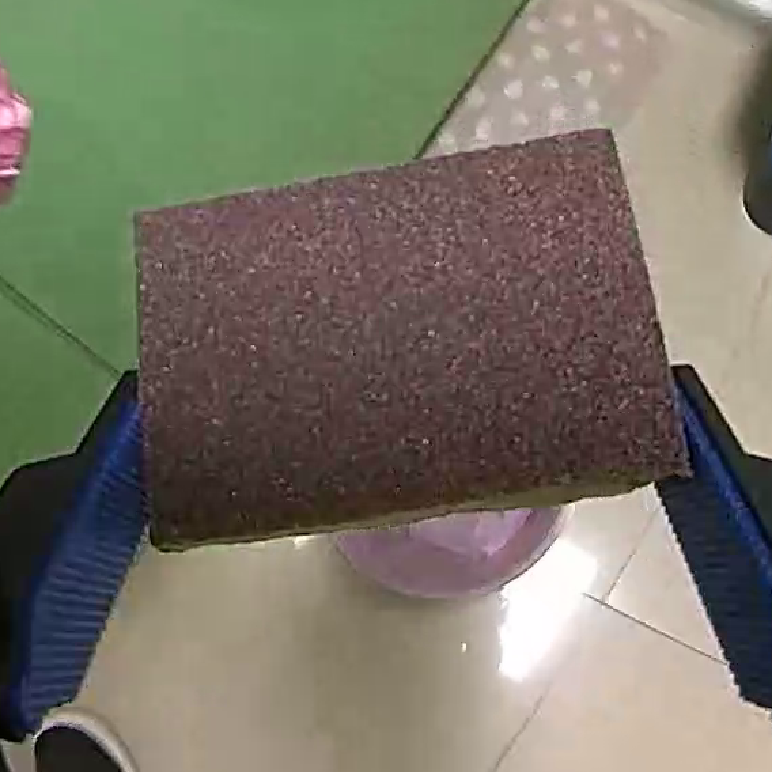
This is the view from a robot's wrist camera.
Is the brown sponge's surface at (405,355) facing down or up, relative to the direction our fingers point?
Up
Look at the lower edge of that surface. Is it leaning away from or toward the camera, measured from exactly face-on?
Toward
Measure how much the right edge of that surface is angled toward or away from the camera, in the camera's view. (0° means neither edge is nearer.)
5° toward
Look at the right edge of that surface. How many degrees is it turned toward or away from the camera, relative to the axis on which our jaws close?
5° toward
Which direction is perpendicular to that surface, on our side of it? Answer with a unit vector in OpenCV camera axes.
(-0.11, -0.16, -0.98)
